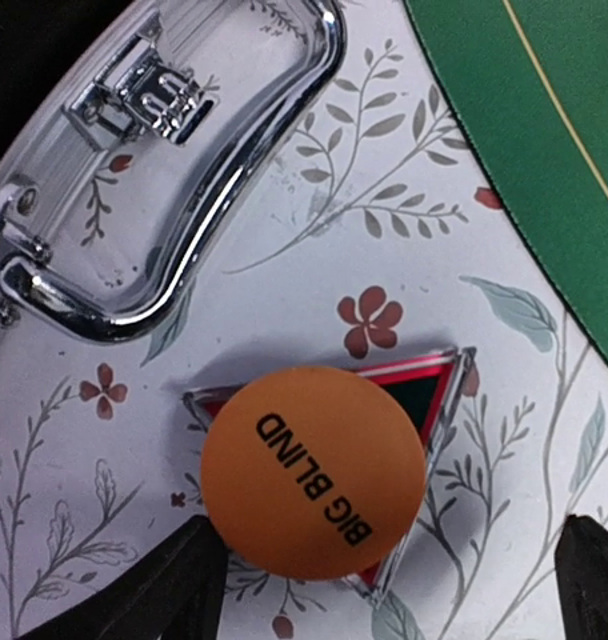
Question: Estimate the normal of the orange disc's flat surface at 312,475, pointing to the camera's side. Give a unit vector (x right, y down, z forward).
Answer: [0.03, -0.08, -1.00]

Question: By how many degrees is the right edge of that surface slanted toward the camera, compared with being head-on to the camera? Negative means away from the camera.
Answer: -3

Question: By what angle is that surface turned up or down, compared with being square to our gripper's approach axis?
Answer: 31° up

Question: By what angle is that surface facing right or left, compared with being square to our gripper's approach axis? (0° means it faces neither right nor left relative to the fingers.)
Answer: 15° right

